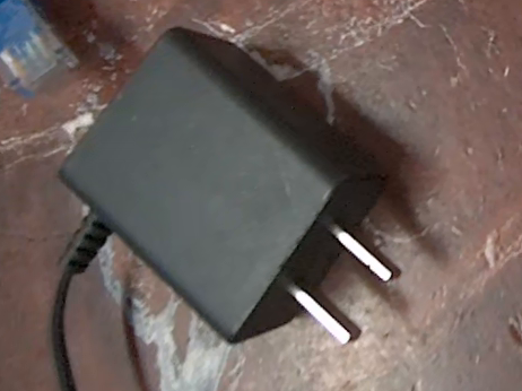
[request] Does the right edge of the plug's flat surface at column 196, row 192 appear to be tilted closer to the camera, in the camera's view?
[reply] Yes
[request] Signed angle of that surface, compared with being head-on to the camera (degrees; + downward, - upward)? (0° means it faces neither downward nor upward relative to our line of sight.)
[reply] -2
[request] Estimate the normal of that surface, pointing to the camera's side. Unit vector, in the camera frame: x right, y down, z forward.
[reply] x=-0.46, y=-0.02, z=-0.89
